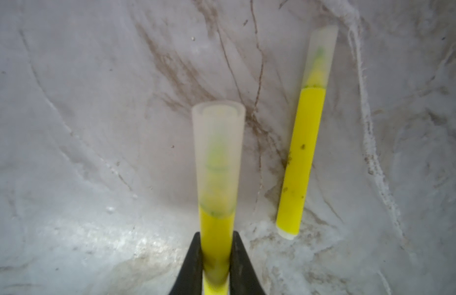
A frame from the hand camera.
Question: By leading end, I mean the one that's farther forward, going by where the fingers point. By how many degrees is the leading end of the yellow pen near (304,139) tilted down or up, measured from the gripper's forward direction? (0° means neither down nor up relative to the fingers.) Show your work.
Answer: Ends: upper (325,26); lower (285,238)
Axis, lower to upper (right, down, forward): [0.18, -0.98, -0.04]
Fingers: [-0.07, -0.46, 0.89]
Result: 66 degrees up

